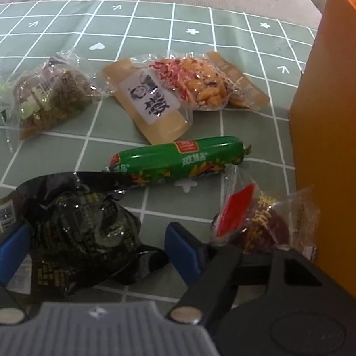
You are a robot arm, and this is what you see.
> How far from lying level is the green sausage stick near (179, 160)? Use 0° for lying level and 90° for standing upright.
0°
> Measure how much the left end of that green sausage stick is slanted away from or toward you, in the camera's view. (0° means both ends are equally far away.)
toward by 17°
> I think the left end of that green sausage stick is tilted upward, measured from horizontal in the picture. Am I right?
no
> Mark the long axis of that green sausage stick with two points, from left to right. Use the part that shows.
(107, 171) and (250, 148)
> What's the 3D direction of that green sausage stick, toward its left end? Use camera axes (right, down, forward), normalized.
x=-0.95, y=0.16, z=-0.26
